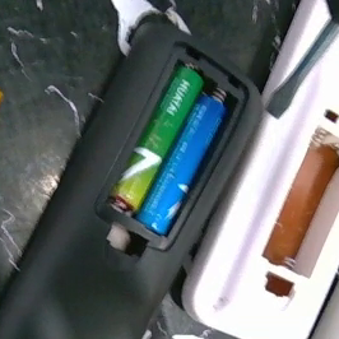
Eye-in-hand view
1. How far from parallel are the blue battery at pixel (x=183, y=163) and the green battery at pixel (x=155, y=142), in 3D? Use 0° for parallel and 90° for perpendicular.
1°
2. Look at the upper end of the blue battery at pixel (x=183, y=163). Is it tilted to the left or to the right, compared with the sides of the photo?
Right
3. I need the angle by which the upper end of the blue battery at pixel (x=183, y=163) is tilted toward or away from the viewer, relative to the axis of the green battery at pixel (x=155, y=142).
0°
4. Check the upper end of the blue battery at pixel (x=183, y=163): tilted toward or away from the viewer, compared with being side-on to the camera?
Away
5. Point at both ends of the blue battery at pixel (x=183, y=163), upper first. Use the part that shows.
(x=219, y=91) and (x=150, y=229)
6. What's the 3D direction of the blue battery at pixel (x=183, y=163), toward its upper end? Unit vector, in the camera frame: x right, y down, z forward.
x=0.44, y=-0.87, z=0.23
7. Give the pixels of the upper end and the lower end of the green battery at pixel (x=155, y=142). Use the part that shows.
(x=194, y=69) and (x=120, y=209)
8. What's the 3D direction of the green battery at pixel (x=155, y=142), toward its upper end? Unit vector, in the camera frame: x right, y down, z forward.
x=0.46, y=-0.86, z=0.22
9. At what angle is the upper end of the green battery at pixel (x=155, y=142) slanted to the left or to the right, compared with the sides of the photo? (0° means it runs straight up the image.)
Right by 28°
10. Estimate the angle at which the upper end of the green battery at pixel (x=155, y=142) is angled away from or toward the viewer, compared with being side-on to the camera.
Away by 15°
